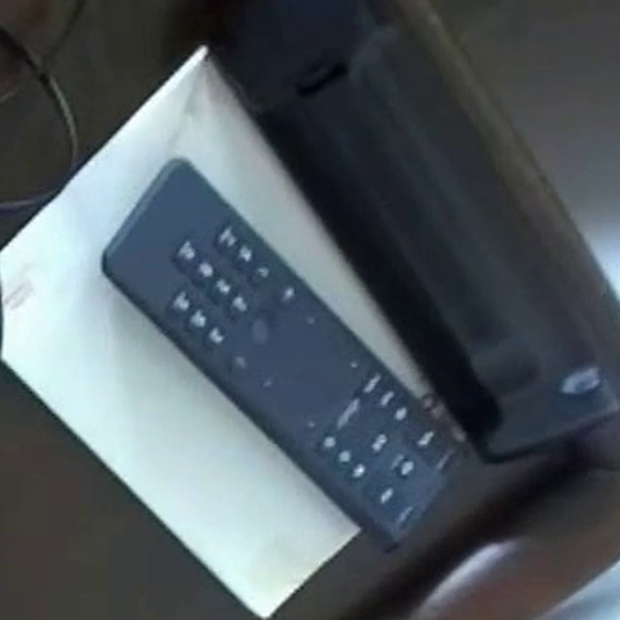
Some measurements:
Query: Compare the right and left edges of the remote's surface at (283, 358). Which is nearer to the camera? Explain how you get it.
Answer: Normal (right, down, forward): x=0.64, y=0.05, z=-0.76
Result: left
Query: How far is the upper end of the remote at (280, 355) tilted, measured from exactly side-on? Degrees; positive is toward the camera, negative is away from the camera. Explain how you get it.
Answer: Ends: upper (134, 197); lower (433, 520)
Axis, lower to upper (right, down, forward): x=-0.55, y=-0.66, z=-0.51
Result: 32
